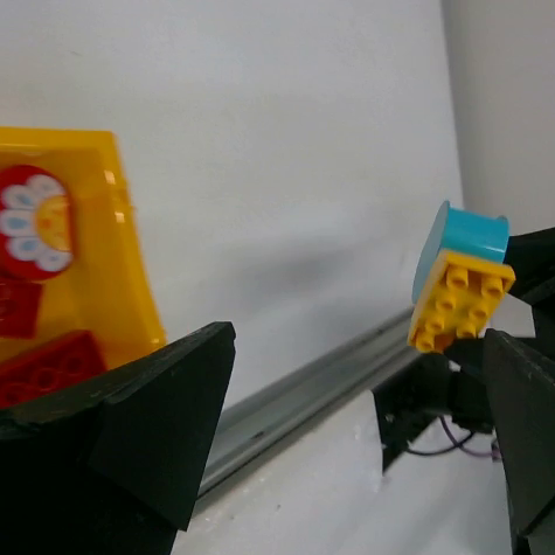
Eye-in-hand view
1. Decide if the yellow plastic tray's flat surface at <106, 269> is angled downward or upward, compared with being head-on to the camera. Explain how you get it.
Normal (right, down, forward): (-0.65, 0.23, -0.72)
Result: down
